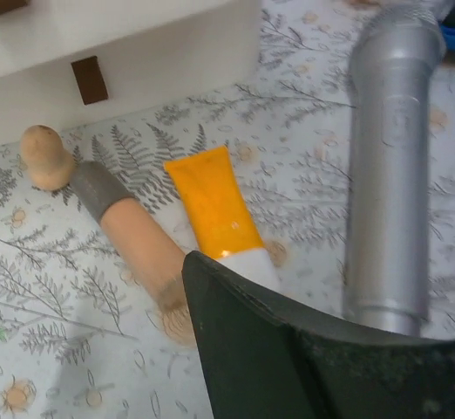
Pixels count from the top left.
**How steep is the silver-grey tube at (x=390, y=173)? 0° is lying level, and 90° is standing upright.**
5 degrees

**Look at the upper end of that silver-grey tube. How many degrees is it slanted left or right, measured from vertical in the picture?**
3 degrees right

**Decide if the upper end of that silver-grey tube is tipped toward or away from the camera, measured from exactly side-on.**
away

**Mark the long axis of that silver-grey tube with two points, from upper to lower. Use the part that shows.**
(x=398, y=4) and (x=383, y=330)

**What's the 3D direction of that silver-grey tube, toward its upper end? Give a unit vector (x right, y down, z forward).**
(0.18, -0.87, 0.45)

